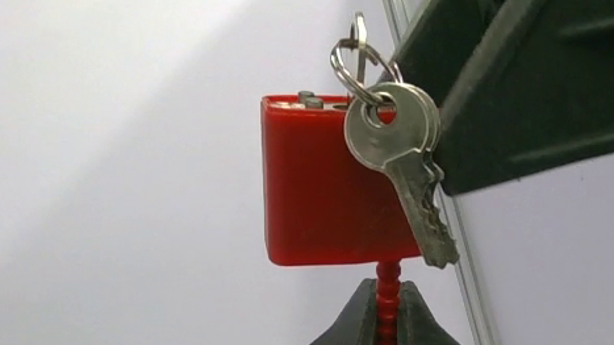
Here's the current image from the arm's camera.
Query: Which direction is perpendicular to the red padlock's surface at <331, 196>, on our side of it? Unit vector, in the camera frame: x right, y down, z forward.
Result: [-0.02, 0.30, -0.95]
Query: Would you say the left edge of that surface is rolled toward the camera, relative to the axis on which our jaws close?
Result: yes
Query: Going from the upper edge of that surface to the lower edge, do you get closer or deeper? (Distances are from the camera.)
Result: deeper
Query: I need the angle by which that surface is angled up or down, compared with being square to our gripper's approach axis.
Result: up by 27 deg
